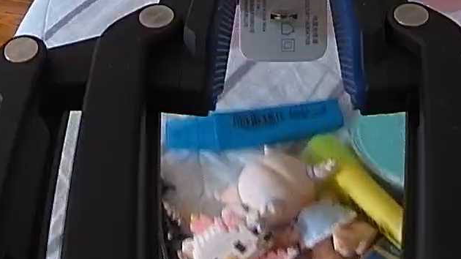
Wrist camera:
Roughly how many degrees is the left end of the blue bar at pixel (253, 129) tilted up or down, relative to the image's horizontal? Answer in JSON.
{"direction": "down", "degrees": 8}
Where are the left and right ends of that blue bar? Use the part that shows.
(161, 137) and (344, 111)
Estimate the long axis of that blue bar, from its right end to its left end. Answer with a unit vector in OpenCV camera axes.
x=-0.99, y=0.15, z=0.02
